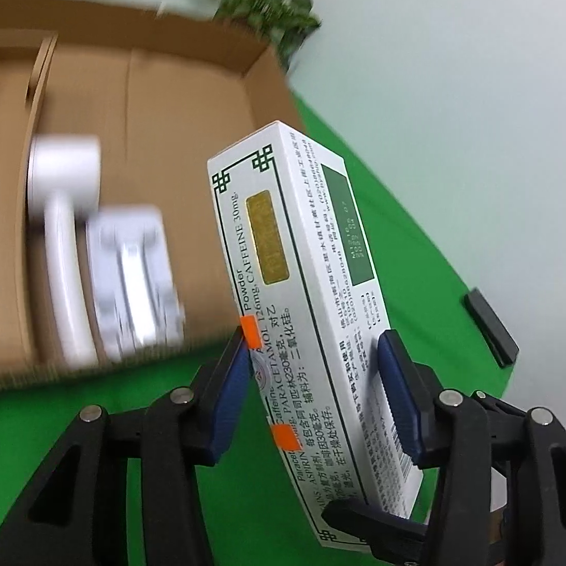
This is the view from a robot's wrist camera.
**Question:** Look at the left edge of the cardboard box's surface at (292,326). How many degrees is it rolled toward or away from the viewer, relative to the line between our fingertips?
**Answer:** away from the viewer by 24°

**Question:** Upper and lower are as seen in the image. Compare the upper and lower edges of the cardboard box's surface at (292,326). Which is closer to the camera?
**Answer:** the upper edge

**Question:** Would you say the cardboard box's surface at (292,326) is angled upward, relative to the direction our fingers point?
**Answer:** yes

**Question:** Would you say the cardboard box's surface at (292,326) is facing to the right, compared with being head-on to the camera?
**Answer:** no

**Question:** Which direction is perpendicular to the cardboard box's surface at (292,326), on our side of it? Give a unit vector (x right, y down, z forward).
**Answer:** (-0.49, 0.10, -0.87)

